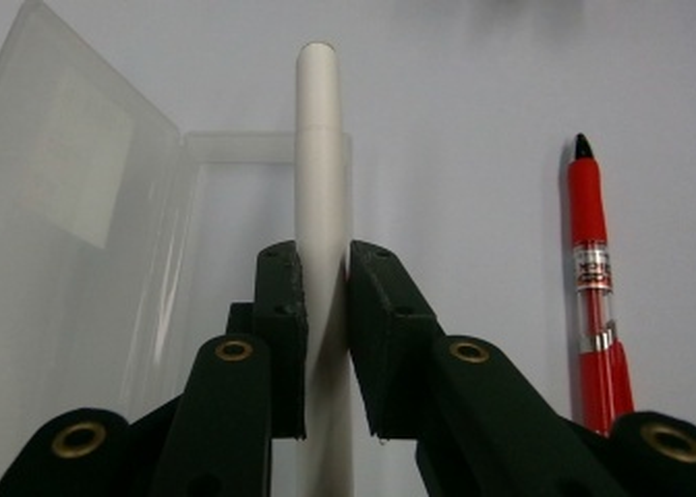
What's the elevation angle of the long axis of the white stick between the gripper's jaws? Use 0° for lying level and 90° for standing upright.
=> 11 degrees
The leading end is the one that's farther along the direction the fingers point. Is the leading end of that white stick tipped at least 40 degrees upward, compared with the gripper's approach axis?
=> yes
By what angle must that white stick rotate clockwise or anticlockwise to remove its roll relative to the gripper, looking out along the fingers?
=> turn it clockwise by 1 degree
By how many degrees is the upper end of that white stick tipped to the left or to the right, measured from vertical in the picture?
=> to the left by 2 degrees
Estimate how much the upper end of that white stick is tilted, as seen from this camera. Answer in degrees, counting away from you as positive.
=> 15
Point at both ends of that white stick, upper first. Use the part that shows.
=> [316, 44] and [332, 496]
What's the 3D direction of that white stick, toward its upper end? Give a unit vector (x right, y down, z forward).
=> (-0.05, -0.97, 0.24)
